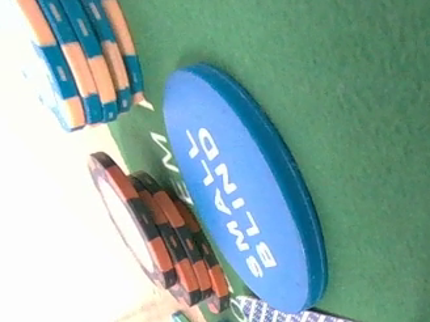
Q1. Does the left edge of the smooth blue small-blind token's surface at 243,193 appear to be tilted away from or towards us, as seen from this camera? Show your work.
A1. Normal (right, down, forward): (-0.87, 0.35, -0.34)
Result: Away

